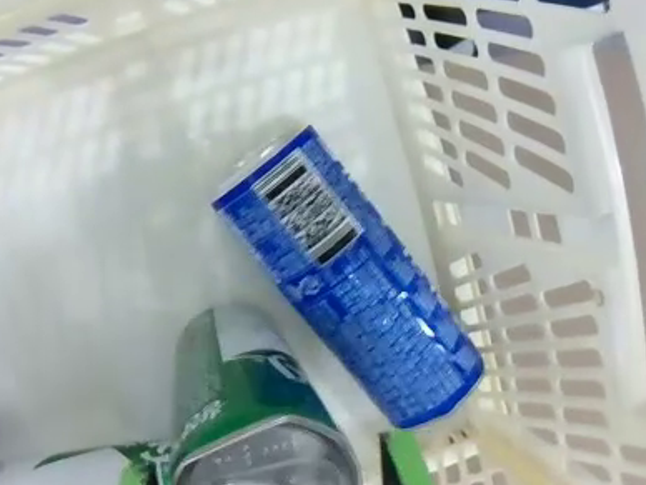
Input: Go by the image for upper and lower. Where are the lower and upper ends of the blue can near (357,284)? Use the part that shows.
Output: (450,412) and (262,160)
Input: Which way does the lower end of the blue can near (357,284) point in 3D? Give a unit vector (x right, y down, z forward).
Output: x=0.60, y=0.78, z=0.18
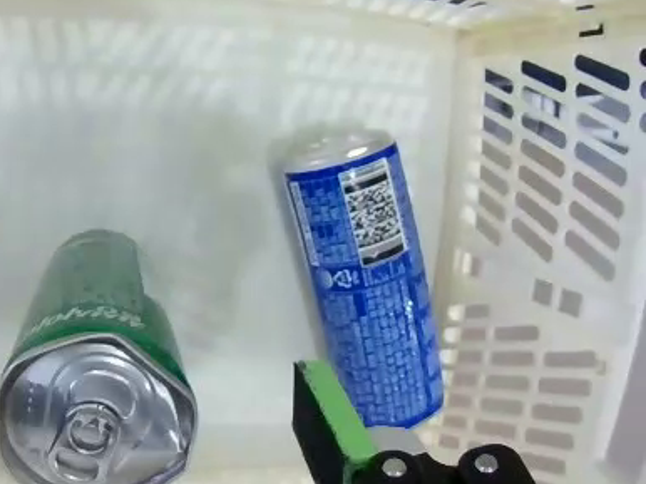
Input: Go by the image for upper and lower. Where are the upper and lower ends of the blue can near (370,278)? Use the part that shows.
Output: (331,128) and (399,430)
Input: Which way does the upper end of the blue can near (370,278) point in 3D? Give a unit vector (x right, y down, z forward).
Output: x=-0.25, y=-0.94, z=-0.25
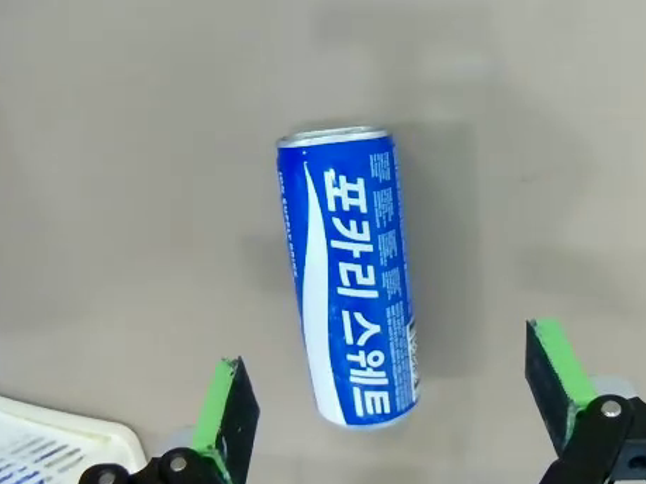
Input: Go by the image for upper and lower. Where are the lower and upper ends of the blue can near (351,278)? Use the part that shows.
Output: (371,427) and (334,129)
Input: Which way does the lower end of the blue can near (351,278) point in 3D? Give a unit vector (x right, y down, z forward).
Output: x=0.13, y=0.95, z=0.29
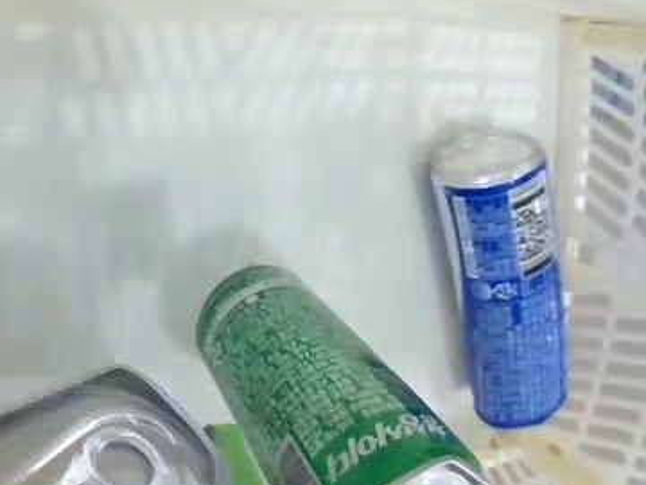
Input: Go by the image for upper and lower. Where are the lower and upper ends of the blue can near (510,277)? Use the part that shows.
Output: (520,428) and (486,128)
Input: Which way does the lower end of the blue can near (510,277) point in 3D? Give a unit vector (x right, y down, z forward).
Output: x=0.25, y=0.88, z=0.40
